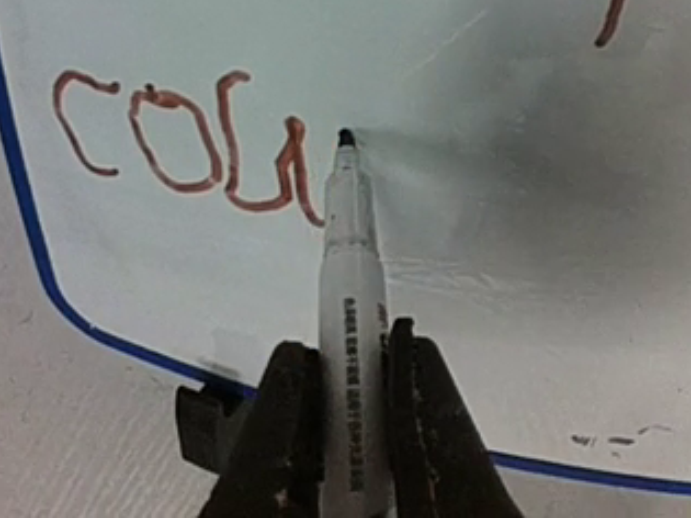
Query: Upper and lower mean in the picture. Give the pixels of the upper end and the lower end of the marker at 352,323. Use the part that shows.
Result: 348,130 and 356,517
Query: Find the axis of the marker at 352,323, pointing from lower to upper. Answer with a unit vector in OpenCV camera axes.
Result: [-0.01, -0.68, 0.73]
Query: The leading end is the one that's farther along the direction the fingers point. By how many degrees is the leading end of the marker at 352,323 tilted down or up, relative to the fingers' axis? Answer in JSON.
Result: {"direction": "down", "degrees": 4}
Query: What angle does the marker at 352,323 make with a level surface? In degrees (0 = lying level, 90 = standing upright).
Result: 34 deg
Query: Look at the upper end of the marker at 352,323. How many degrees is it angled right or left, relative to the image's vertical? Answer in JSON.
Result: {"direction": "left", "degrees": 1}
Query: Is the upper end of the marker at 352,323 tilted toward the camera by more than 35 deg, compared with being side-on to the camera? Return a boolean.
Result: False
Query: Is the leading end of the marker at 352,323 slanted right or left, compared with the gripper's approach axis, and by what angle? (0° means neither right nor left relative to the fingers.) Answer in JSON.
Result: {"direction": "left", "degrees": 1}
